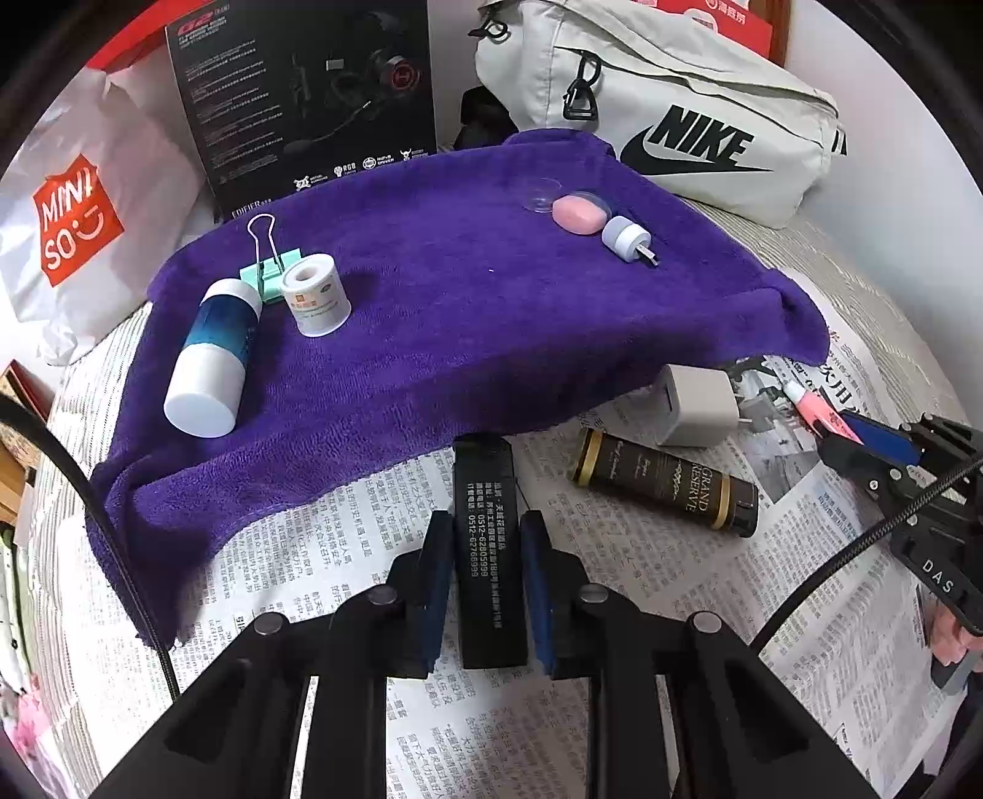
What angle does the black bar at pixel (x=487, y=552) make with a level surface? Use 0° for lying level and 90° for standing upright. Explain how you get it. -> Ends: upper (x=480, y=433); lower (x=494, y=668)
Axis, lower to upper (right, down, forward): x=-0.06, y=-0.83, z=0.56
Up: x=0.00, y=-0.54, z=-0.84
Result: 1°
